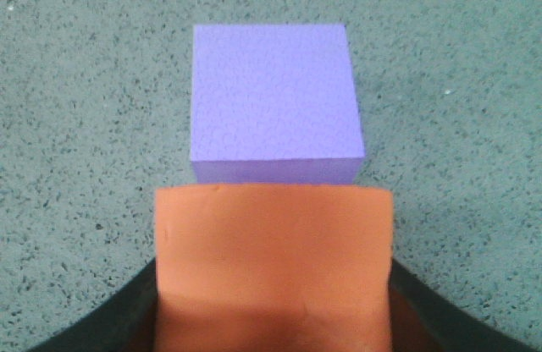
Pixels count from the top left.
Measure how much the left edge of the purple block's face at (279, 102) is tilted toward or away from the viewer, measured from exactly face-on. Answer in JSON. {"direction": "toward", "degrees": 2}
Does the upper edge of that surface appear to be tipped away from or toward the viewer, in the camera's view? Away
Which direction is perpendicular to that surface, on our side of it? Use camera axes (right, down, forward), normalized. [0.02, -0.44, -0.90]
